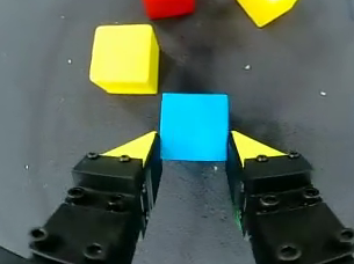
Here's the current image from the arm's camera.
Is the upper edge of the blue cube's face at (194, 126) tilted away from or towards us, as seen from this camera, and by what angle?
Away by 2°
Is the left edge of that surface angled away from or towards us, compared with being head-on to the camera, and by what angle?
0°
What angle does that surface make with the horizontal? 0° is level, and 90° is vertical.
2°
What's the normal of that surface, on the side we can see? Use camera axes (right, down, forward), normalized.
(-0.07, -0.01, -1.00)
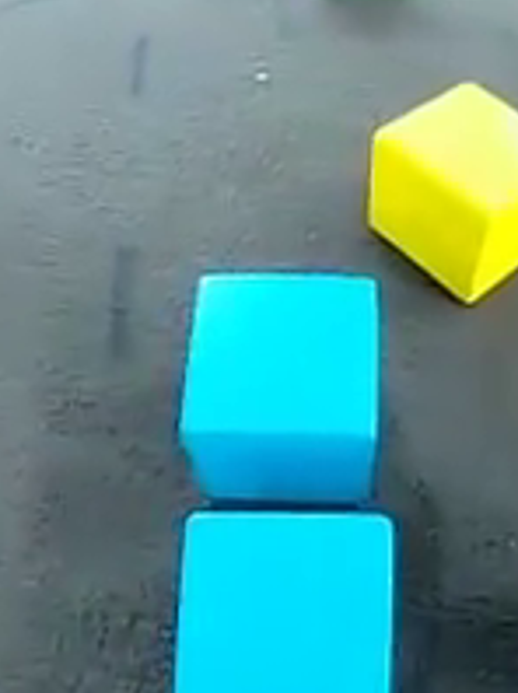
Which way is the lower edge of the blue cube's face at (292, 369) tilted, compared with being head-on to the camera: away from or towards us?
Towards
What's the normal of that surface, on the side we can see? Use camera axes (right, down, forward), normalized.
(-0.08, -0.53, -0.84)
